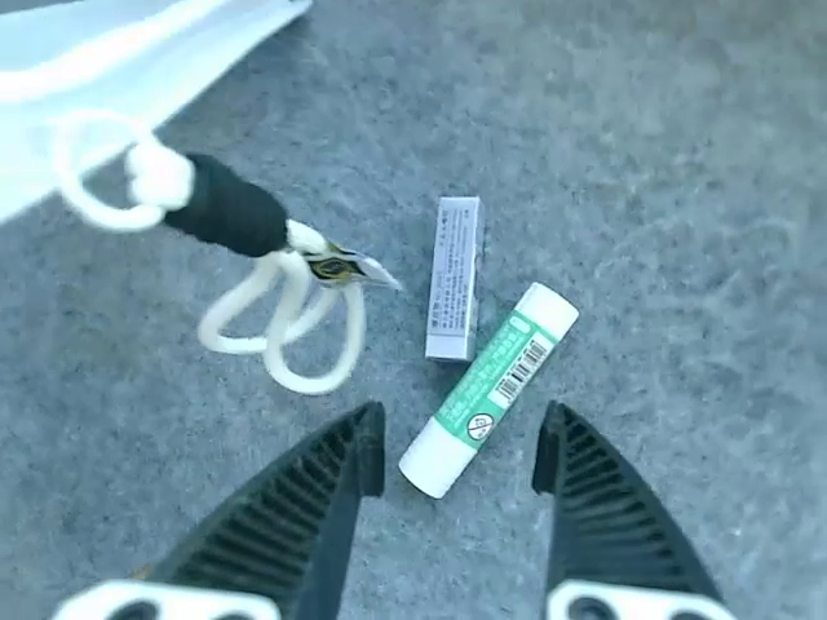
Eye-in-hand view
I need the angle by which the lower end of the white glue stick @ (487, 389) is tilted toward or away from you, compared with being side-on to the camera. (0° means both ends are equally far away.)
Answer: away by 6 deg
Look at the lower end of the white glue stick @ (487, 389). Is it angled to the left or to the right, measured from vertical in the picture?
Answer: left
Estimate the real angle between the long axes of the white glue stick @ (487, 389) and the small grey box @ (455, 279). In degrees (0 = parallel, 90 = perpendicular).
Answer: 33 deg
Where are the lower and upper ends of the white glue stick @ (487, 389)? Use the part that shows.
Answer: (417, 489) and (556, 292)
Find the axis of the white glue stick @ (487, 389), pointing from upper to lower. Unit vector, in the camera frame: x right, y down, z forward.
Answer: [-0.57, 0.82, 0.06]
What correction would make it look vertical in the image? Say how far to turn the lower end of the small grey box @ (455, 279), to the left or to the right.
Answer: turn it right by 4 deg
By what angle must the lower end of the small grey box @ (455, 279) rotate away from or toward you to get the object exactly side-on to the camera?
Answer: turn it away from me by 13 deg
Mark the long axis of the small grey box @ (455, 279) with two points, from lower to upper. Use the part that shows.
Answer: (449, 360) and (460, 195)
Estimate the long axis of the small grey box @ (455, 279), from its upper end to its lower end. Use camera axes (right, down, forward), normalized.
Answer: [-0.08, 0.98, -0.16]
